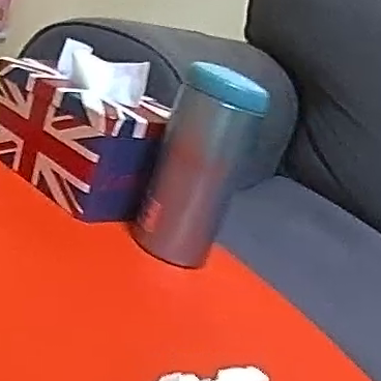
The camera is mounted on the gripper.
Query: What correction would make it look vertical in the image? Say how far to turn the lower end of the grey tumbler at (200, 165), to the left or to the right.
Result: Turn it 19° right.
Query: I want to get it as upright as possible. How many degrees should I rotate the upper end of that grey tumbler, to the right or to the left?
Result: Turn it 1° right.
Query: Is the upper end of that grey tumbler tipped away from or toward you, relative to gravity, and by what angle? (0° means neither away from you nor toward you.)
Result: 1° toward.
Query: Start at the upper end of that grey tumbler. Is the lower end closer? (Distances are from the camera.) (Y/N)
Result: N
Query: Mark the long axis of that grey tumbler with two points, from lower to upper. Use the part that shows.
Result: (166, 260) and (232, 70)
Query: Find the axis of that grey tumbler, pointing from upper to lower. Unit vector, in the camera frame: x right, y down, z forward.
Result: x=-0.34, y=0.89, z=0.31
